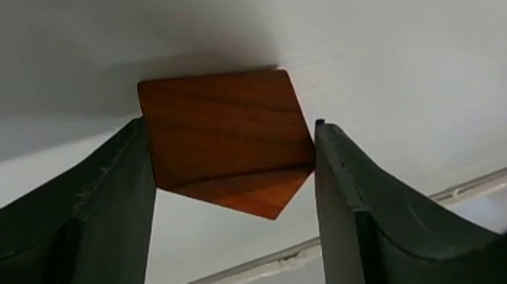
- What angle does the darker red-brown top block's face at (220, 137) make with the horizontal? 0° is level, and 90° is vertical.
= 81°.
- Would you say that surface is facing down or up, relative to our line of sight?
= Up.
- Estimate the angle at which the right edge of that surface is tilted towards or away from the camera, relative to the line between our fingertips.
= 12° away.
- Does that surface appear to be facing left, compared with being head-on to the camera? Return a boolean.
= False
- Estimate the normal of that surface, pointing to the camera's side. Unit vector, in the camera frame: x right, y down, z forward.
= x=0.20, y=-0.36, z=-0.91
